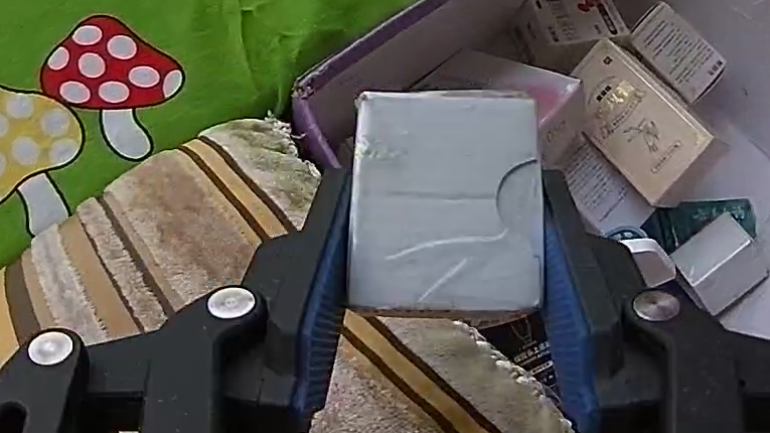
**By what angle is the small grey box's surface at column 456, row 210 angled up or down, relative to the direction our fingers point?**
up by 43 degrees

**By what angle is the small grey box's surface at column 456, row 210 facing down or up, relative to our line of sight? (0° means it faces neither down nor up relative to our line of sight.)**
up by 10 degrees

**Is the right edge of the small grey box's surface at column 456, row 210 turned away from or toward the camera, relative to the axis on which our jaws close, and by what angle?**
toward by 2 degrees

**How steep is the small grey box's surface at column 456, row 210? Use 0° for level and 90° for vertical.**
18 degrees

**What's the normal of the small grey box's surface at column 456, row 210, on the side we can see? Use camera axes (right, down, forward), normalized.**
x=-0.10, y=-0.17, z=-0.98

